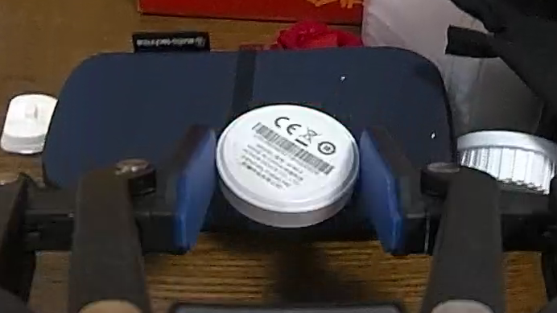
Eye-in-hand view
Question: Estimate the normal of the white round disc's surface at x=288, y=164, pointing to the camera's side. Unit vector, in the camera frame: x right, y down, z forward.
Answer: (0.03, -0.62, -0.78)

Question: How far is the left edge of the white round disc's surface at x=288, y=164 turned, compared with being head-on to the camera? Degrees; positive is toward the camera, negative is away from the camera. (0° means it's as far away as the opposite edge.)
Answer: 3

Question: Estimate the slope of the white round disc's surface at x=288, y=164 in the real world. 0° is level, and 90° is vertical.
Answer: 10 degrees

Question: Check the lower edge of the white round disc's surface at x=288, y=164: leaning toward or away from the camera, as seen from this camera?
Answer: toward the camera

